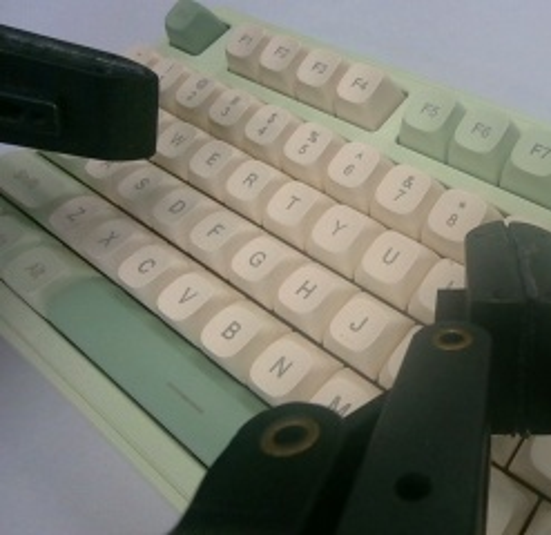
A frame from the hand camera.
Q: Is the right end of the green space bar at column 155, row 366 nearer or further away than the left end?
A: Nearer.
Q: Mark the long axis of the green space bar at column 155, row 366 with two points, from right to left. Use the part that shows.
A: column 235, row 437 and column 65, row 287
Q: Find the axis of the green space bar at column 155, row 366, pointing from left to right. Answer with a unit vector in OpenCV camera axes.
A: x=0.62, y=0.43, z=-0.65
